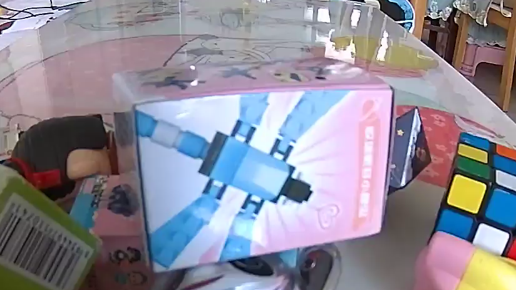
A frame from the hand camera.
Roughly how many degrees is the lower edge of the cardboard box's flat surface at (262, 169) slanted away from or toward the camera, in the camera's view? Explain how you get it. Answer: Normal (right, down, forward): [0.31, 0.19, -0.93]
Result: Away by 15°
